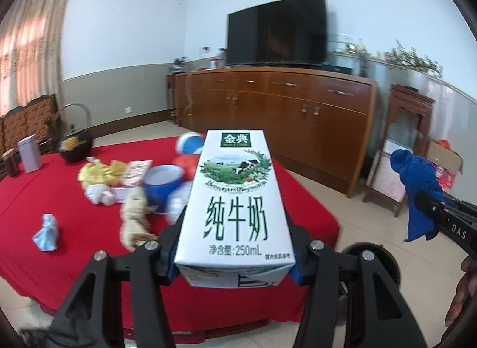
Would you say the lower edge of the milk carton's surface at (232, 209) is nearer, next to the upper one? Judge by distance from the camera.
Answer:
yes
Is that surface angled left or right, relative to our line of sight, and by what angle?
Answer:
1° right
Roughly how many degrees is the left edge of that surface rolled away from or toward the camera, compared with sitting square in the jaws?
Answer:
0°
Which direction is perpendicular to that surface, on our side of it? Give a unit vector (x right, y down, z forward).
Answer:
x=0.04, y=-0.77, z=-0.64
